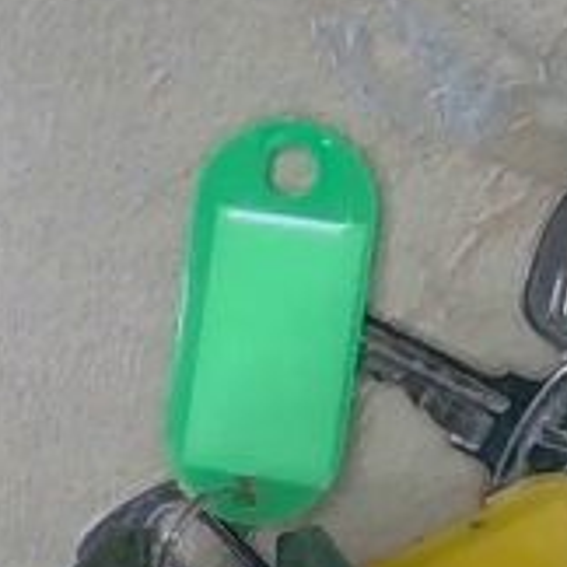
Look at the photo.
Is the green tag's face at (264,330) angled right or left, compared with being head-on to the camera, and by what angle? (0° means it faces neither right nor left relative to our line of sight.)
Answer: 7 deg left
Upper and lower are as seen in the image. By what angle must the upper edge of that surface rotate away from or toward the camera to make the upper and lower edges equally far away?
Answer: Turn it 2 deg away from the camera
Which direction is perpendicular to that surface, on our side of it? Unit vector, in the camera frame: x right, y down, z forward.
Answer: (-0.10, 0.00, -0.99)
